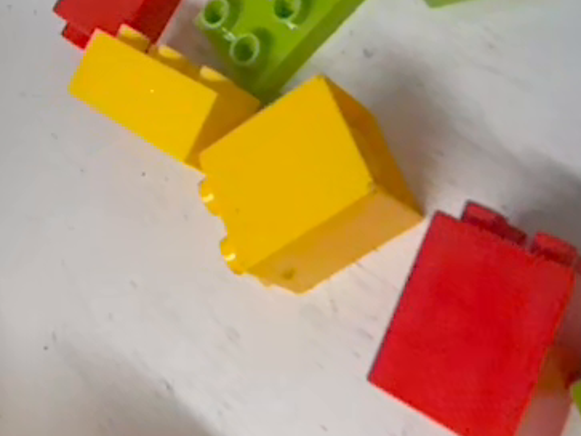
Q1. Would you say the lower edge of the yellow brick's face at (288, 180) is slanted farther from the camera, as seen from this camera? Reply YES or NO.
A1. NO

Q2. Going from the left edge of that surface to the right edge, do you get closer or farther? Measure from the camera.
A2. Closer.

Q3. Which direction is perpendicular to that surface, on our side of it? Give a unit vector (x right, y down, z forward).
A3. x=-0.45, y=-0.20, z=-0.87

